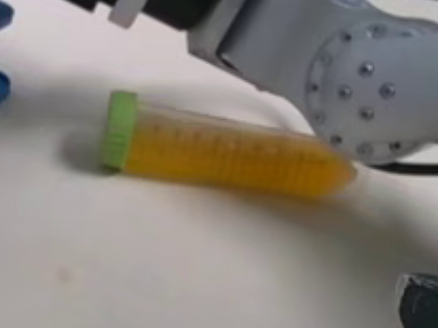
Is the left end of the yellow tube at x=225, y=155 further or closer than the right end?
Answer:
Closer.
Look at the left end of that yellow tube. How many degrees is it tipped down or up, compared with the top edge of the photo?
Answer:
Up by 10°.
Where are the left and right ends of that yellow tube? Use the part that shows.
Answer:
x=103, y=134 and x=354, y=176
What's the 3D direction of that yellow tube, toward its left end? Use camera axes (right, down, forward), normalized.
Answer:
[-0.96, -0.17, -0.22]
